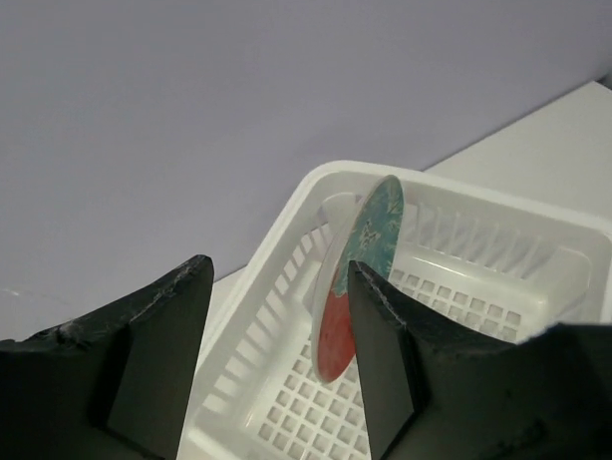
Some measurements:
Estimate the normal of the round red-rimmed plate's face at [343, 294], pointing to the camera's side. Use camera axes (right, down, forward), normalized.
(0.88, 0.21, -0.42)
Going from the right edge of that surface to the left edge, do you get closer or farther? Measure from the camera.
Closer.
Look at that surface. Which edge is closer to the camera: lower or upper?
Upper.
